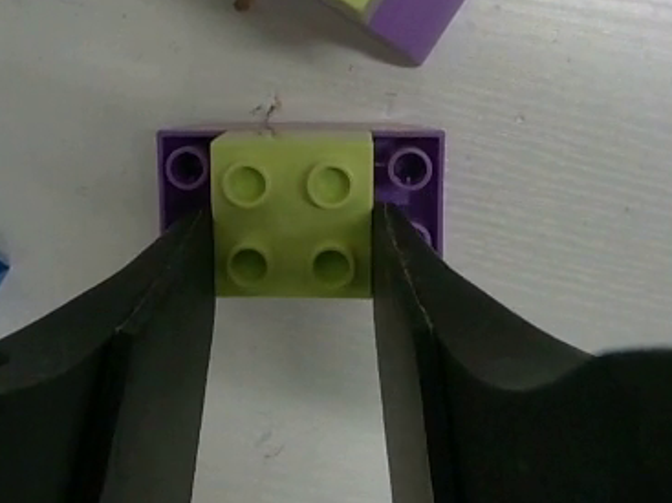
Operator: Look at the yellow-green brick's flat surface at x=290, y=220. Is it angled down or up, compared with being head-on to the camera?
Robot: Down.
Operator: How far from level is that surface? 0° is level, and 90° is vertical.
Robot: 3 degrees.
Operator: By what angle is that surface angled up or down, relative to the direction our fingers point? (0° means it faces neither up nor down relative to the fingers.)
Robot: 41 degrees up.
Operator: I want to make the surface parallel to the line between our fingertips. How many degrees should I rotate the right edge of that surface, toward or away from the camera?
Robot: 0 degrees.
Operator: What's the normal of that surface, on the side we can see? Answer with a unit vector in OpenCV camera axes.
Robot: [0.01, 0.31, -0.95]
